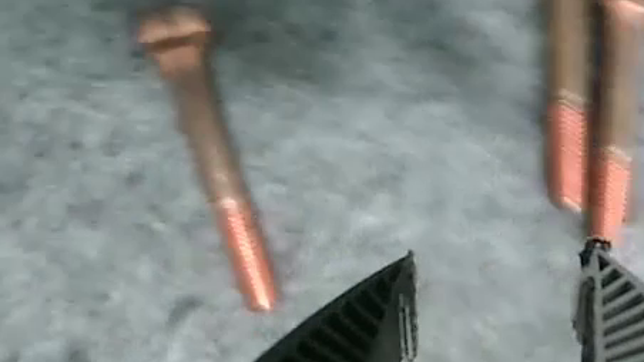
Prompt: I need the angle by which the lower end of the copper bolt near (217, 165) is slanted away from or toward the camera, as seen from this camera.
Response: 7° away

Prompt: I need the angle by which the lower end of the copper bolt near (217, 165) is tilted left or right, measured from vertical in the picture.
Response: 19° right

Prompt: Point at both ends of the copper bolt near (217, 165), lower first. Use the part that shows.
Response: (268, 310) and (163, 10)

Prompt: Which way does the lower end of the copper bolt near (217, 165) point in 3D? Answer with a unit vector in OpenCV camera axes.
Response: x=0.29, y=0.94, z=0.18

